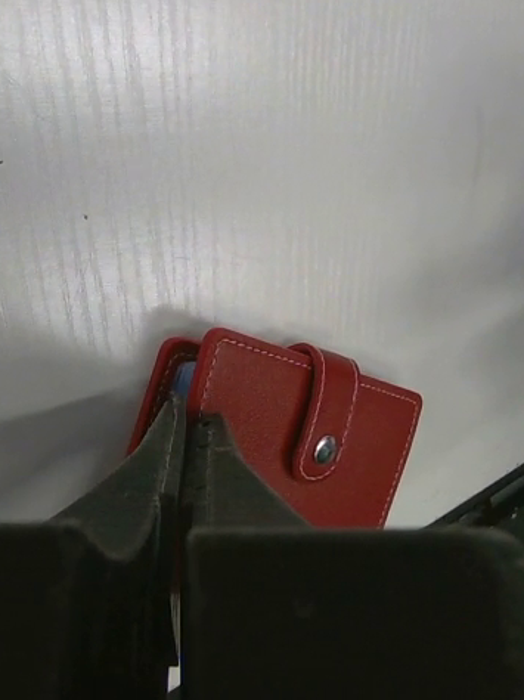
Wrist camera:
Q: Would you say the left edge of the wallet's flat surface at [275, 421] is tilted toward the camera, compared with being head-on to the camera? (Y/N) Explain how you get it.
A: Normal (right, down, forward): x=0.60, y=0.25, z=-0.76
Result: Y
